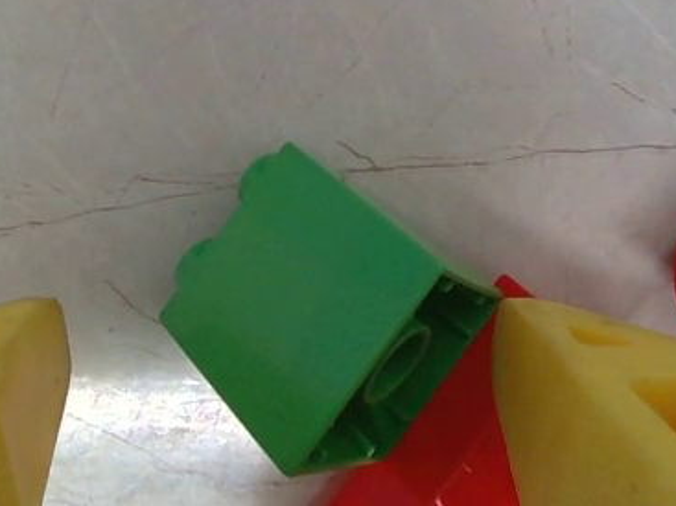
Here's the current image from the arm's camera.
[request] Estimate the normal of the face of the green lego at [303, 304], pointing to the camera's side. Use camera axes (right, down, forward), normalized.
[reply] (-0.35, -0.18, -0.92)
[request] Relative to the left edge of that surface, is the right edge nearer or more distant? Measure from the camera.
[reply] Nearer.
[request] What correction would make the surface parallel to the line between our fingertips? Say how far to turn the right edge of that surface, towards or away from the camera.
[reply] Turn it 25 degrees away from the camera.
